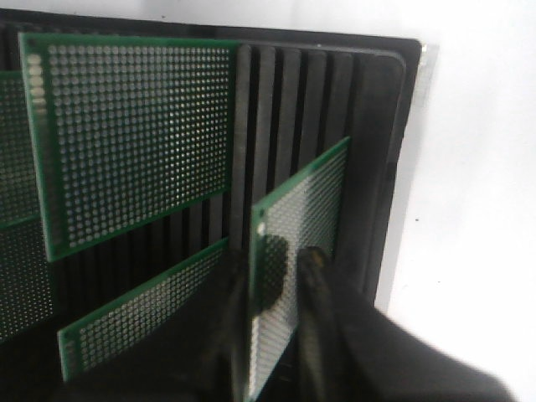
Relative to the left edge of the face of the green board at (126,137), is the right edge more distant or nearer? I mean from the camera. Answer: more distant
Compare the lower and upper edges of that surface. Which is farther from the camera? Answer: lower
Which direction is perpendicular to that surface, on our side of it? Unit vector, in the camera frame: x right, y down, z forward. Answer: [0.82, 0.26, -0.51]
